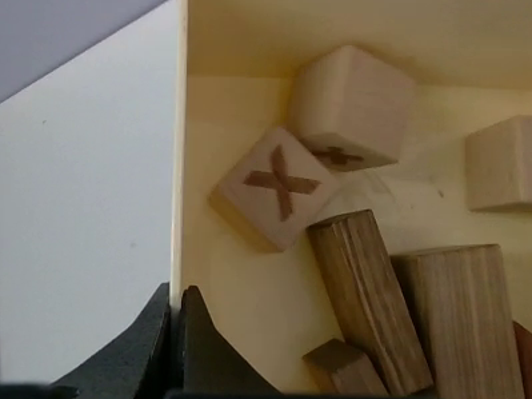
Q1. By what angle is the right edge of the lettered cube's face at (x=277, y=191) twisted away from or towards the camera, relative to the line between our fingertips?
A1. Away by 1°

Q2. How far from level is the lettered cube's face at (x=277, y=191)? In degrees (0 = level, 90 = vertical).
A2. 36°

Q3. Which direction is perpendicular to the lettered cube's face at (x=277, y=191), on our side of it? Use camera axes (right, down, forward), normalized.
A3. [0.13, -0.10, -0.99]

